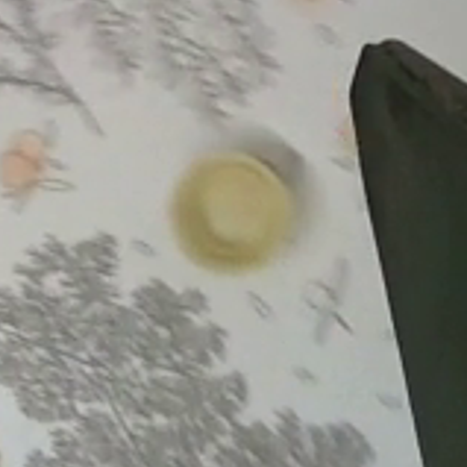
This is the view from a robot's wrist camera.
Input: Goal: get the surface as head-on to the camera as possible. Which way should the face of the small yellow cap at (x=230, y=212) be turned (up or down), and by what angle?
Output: turn it 3 degrees up
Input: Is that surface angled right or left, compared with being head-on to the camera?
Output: left
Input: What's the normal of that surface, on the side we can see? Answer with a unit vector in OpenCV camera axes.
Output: [-0.17, 0.07, -0.98]
